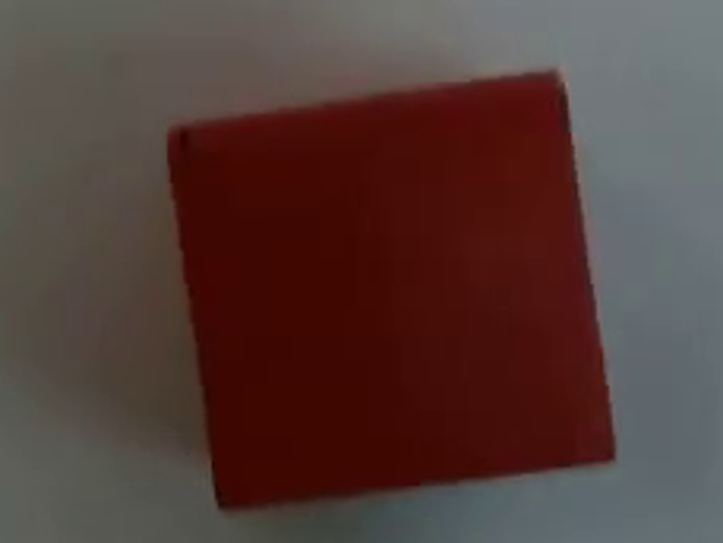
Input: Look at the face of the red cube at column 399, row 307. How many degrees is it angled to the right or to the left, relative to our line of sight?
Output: right by 6°
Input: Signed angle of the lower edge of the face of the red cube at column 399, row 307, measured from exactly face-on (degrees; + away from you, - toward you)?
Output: 1
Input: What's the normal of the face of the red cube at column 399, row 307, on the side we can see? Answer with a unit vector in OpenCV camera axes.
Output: [0.08, 0.00, -1.00]
